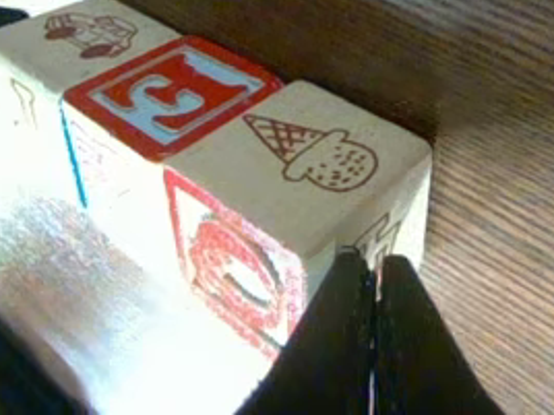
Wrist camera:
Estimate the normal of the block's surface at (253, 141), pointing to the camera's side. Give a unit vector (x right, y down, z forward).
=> [-0.04, -0.74, -0.67]
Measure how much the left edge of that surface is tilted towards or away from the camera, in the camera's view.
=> away from the camera by 5 deg
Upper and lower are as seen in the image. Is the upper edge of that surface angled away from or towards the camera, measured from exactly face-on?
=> away from the camera
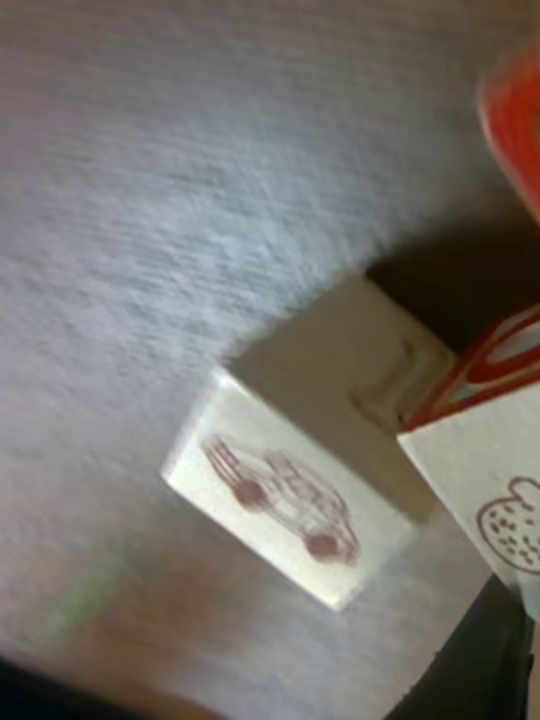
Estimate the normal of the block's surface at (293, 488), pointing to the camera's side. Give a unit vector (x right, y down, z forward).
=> [-0.55, 0.45, -0.70]
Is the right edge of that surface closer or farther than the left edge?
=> closer
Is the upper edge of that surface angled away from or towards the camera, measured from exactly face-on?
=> towards the camera
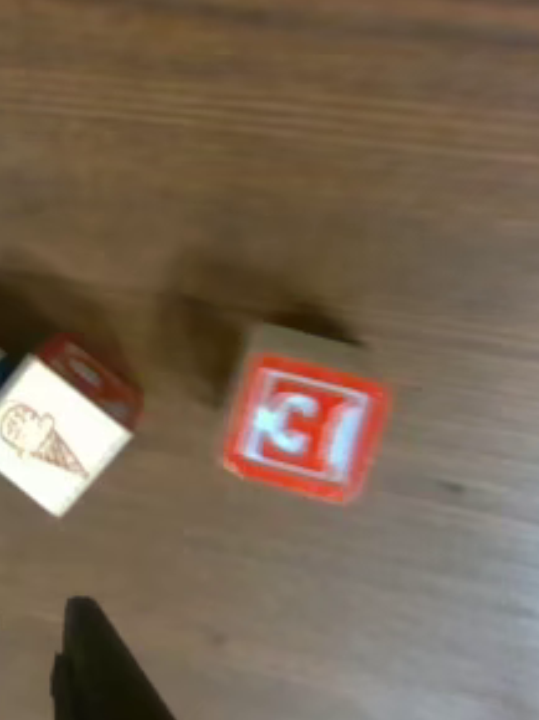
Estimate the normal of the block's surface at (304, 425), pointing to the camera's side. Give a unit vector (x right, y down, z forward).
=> [0.04, 0.24, -0.97]
